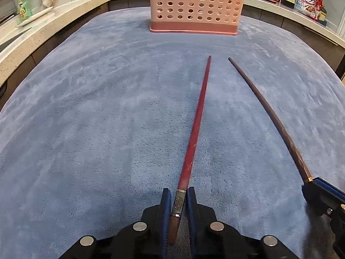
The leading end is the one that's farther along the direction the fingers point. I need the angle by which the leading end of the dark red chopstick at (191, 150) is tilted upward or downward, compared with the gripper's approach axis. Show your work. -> Ends: upper (210, 55); lower (169, 244)
Axis, lower to upper (right, down, forward): (0.24, -0.76, 0.60)
Fingers: (0.02, -0.16, 0.99)
Result: 42° up.
